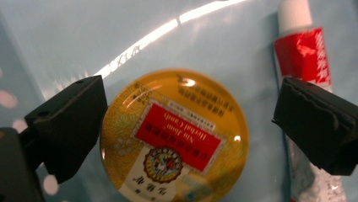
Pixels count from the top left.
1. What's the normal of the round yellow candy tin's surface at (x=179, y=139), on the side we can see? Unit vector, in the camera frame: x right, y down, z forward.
x=0.02, y=0.03, z=-1.00
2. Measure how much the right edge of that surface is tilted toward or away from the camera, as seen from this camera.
1 degree away from the camera
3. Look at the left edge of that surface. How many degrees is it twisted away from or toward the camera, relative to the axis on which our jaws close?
1 degree toward the camera
